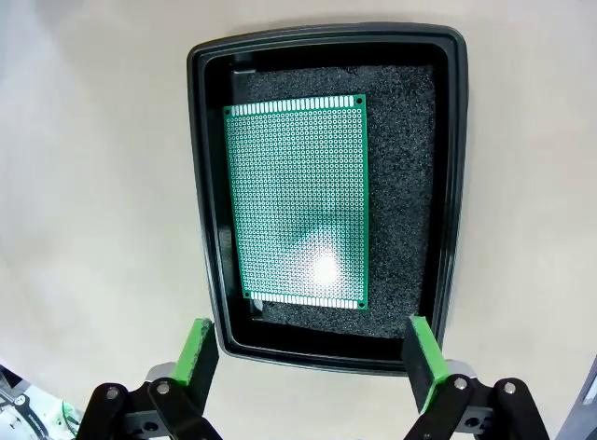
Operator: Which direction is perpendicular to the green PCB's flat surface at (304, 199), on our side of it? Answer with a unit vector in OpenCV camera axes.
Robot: (-0.23, 0.27, -0.94)
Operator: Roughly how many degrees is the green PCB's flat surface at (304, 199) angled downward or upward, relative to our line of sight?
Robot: 12 deg downward
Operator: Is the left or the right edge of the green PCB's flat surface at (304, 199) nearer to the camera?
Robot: the right edge
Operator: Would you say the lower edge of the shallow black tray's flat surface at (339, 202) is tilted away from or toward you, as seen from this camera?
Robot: away from me
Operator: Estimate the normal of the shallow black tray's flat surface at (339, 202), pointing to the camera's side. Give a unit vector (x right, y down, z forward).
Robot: (-0.24, 0.26, -0.94)
